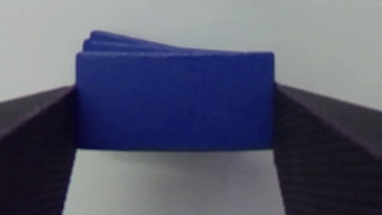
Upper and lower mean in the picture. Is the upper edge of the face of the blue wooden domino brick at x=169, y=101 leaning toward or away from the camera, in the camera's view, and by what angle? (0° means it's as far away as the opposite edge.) 3° toward
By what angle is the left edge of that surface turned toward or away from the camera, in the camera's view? 2° away
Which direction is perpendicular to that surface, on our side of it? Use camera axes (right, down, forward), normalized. (0.01, 0.07, -1.00)
